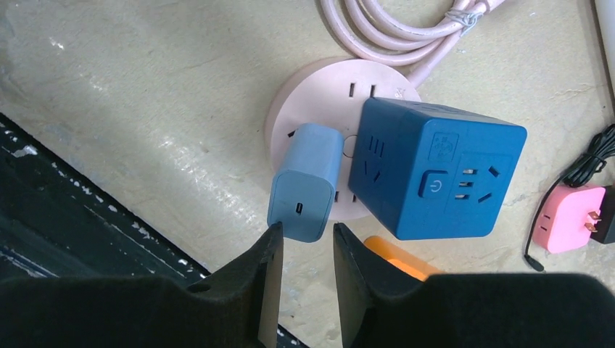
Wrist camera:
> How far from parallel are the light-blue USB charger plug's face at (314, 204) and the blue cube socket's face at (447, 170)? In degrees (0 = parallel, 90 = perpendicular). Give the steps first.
Normal (right, down, forward): (-0.14, 0.46, -0.88)
Other normal: (0.23, 0.35, -0.91)
Result: 22 degrees
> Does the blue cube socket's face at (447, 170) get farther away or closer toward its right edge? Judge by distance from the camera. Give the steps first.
Normal (right, down, forward): (0.23, 0.35, -0.91)
Result: farther away
